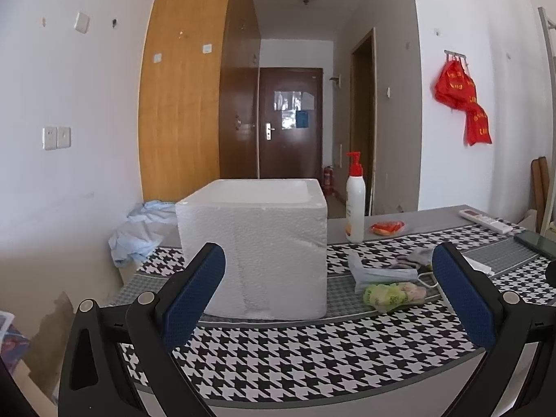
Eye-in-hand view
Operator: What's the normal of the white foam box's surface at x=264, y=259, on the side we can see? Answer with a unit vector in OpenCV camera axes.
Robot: [-0.10, 0.29, -0.95]
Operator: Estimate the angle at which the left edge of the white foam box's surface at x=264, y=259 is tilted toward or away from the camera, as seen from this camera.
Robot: away by 10 degrees
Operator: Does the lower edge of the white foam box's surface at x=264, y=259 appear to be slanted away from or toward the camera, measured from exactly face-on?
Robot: away
